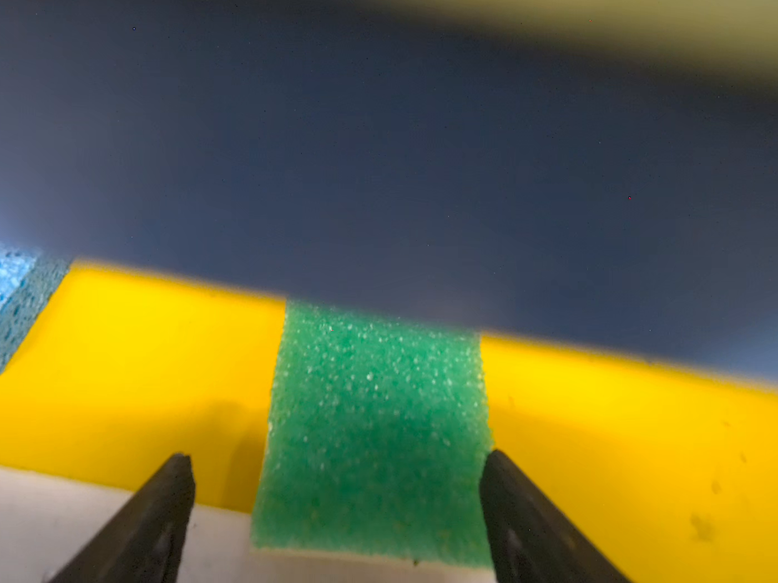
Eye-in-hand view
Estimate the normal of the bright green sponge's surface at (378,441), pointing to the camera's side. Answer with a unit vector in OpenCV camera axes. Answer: (0.18, -0.51, -0.84)
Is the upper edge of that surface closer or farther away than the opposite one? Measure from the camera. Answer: farther away
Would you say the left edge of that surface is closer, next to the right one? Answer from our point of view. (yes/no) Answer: yes
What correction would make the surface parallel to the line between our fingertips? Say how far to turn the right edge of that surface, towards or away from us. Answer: turn it 3 degrees towards us
